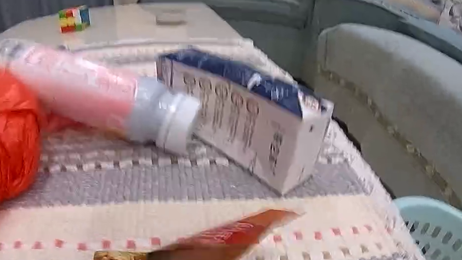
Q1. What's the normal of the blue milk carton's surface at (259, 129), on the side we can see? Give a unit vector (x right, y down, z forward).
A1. [-0.72, 0.22, -0.65]

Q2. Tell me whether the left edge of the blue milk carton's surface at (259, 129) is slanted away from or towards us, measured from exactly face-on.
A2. Away

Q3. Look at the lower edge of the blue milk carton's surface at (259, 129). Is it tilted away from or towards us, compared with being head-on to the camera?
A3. Away

